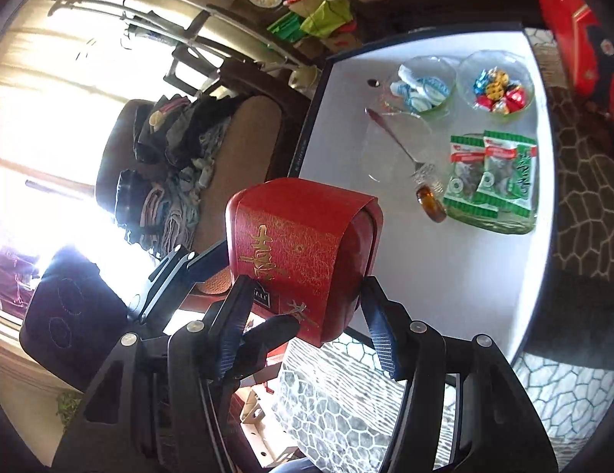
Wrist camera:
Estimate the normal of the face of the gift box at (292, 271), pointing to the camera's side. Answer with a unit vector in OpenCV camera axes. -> (-0.47, 0.27, -0.84)
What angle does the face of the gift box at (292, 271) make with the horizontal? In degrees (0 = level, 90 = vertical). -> 30°
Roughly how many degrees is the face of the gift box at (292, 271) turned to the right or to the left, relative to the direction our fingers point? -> Left by 28°
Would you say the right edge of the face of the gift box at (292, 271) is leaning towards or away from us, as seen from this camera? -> Towards
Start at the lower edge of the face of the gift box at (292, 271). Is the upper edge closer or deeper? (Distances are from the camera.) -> Closer
